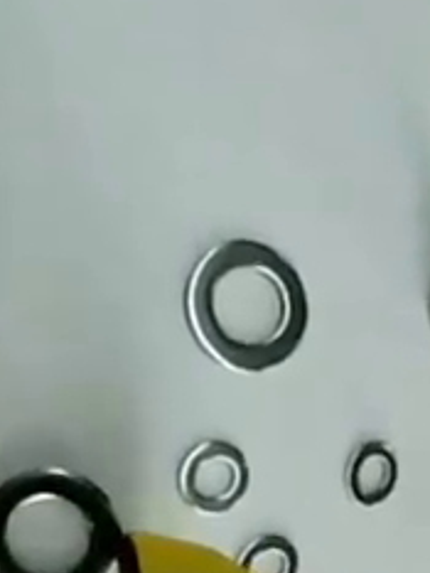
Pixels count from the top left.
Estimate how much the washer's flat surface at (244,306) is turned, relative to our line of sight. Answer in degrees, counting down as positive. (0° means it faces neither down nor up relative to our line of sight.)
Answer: -13
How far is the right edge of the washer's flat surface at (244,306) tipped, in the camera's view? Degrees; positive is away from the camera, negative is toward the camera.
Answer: 21
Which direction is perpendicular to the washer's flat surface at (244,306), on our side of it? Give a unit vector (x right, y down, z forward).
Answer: (0.30, -0.25, -0.92)
